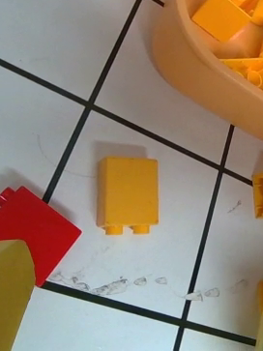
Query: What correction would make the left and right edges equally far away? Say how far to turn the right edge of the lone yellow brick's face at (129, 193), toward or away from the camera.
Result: Turn it 19° toward the camera
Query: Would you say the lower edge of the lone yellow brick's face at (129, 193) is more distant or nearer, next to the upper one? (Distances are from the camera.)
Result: Nearer
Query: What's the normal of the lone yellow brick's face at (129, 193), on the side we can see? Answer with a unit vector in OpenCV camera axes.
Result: x=0.32, y=-0.17, z=-0.93
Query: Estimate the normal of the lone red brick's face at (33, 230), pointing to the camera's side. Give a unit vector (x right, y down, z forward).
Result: x=0.31, y=-0.18, z=-0.93
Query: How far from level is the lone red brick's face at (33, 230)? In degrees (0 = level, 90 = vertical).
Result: 1°
